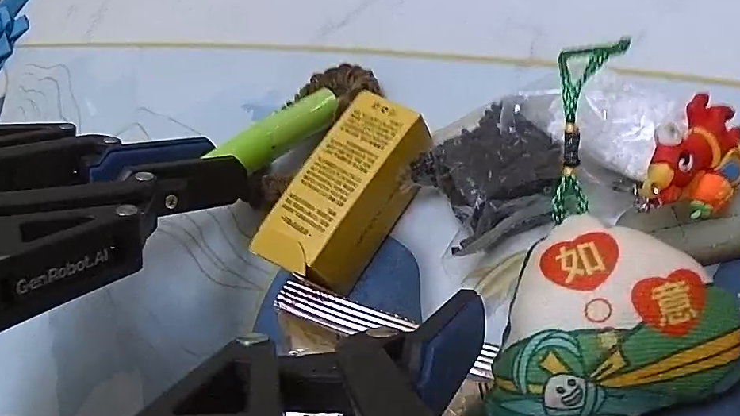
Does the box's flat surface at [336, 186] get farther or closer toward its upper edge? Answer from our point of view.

Farther.

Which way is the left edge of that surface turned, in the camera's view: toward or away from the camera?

Away from the camera.

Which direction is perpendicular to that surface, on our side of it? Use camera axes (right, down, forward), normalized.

(-0.36, -0.47, -0.80)

